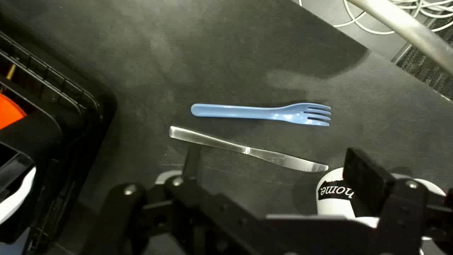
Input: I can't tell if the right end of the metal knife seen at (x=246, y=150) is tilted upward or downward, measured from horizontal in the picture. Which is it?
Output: Downward
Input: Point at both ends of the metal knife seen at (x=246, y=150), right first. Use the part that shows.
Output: (x=327, y=171) and (x=169, y=130)
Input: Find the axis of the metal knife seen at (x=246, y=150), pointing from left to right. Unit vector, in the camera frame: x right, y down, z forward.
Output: (0.96, 0.24, -0.16)
